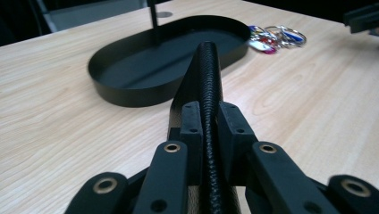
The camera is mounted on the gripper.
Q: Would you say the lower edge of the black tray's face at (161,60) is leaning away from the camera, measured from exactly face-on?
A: no
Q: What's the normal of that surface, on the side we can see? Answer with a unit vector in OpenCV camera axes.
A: (-0.01, -0.71, -0.70)
